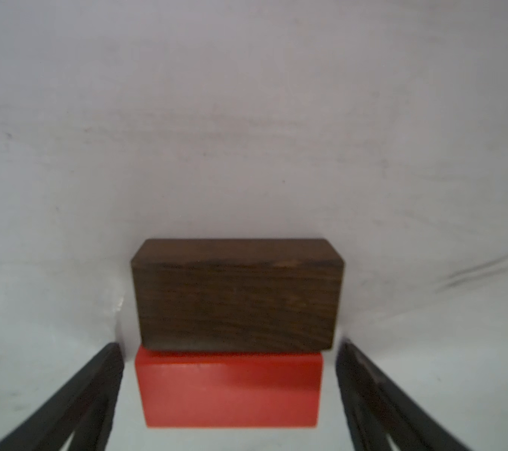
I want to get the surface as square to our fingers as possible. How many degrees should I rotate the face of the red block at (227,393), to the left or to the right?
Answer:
Turn it to the right by 1°.
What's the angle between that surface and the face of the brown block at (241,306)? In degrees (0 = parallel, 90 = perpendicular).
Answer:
1°.
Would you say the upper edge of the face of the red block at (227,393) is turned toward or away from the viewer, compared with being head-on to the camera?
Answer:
Toward the viewer.
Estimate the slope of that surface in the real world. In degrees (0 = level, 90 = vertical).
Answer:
1°.
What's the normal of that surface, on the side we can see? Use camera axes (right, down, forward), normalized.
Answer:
(0.09, 0.35, -0.93)
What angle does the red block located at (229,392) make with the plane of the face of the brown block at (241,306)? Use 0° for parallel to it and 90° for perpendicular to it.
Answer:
1°.
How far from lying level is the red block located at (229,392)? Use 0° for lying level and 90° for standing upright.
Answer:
1°.
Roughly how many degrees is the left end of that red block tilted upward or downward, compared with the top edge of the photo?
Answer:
Downward by 1°.
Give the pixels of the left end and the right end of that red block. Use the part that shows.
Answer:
(129,394) and (328,391)
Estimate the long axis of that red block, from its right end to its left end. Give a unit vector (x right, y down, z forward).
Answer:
(-1.00, 0.03, -0.08)
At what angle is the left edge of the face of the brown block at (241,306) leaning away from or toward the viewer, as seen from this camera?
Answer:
Toward the viewer by 2°.
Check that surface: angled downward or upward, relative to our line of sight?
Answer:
Downward.
